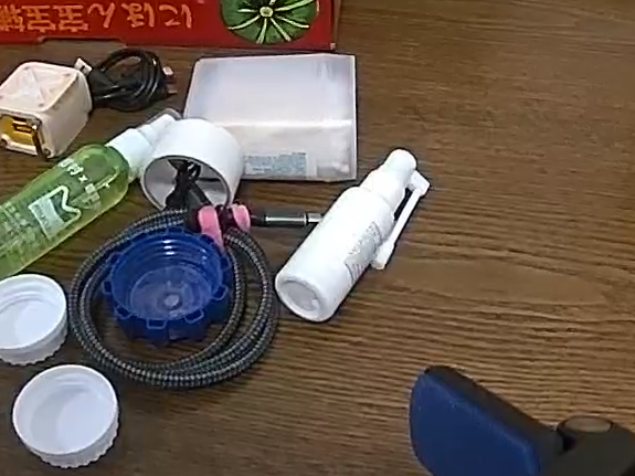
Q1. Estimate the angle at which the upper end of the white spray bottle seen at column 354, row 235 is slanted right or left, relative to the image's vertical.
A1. 38 deg right.

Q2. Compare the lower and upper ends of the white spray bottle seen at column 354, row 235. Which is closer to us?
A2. The lower end.

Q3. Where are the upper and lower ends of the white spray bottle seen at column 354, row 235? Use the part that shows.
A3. column 415, row 156 and column 291, row 313

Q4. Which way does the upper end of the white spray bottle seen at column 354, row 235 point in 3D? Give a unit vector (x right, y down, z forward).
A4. x=0.51, y=-0.60, z=0.62

